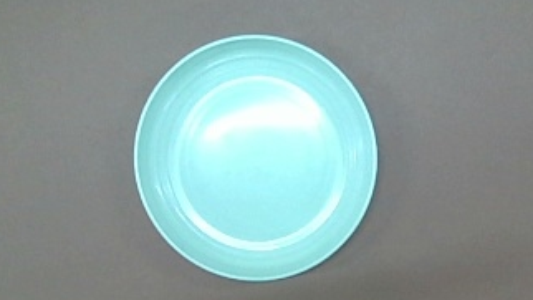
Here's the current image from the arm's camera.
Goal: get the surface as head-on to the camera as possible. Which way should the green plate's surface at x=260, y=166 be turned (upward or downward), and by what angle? 0 degrees
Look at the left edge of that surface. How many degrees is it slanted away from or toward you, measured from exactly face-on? 3 degrees away from me
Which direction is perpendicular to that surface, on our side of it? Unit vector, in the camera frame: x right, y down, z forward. [-0.04, -0.02, -1.00]
